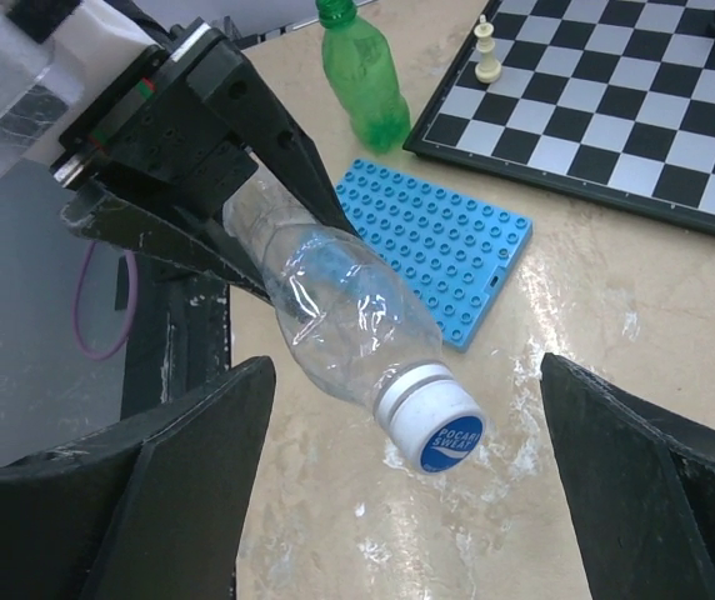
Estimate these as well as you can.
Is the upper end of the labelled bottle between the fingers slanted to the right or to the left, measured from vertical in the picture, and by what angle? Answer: to the left by 39 degrees
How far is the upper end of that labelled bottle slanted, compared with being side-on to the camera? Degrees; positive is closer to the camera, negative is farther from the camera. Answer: -42
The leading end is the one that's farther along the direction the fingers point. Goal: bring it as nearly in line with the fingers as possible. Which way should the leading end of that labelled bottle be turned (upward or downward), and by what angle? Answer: turn it upward by 3 degrees
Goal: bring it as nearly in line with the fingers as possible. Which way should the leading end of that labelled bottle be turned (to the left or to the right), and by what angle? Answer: turn it to the right by 35 degrees
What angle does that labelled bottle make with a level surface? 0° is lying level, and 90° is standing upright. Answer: 8 degrees
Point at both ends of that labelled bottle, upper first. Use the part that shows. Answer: (239, 183) and (463, 458)
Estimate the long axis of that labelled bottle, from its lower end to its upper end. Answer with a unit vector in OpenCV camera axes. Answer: (-0.51, -0.59, 0.62)
